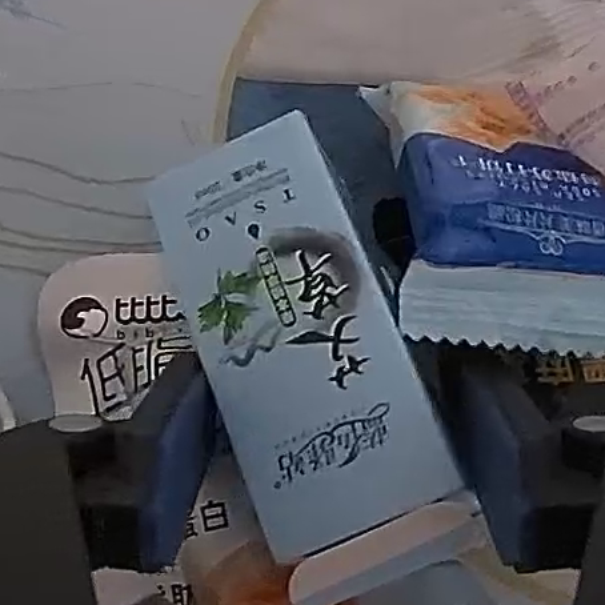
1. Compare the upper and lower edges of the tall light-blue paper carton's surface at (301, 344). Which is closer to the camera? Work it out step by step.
Normal (right, down, forward): (-0.20, -0.32, -0.92)
Result: the lower edge
